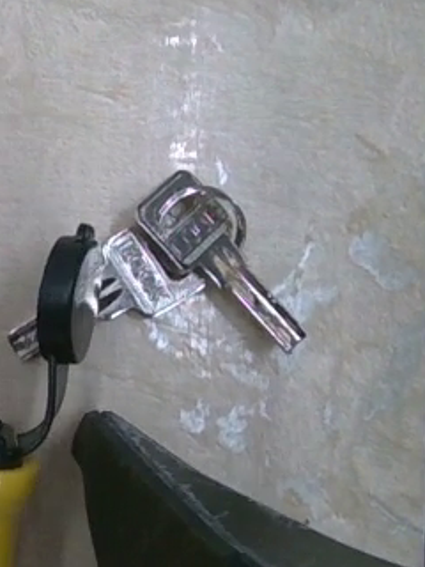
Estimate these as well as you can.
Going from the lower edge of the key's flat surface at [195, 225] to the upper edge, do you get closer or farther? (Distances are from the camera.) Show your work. Normal (right, down, forward): (0.30, -0.15, -0.94)
Result: farther
